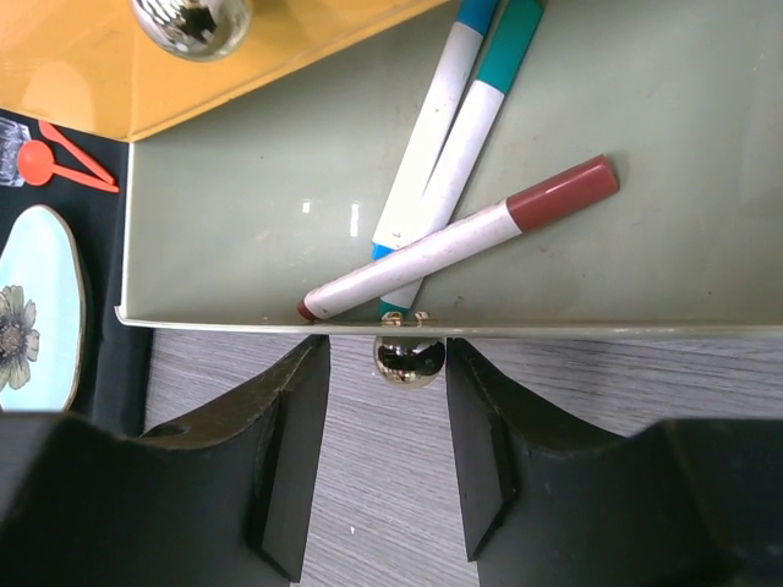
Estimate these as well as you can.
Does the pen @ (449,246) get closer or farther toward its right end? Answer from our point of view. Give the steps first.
Ends: right (613,172); left (300,314)
Axis, left to right (right, down, forward): (0.82, -0.35, -0.45)
Result: Closer
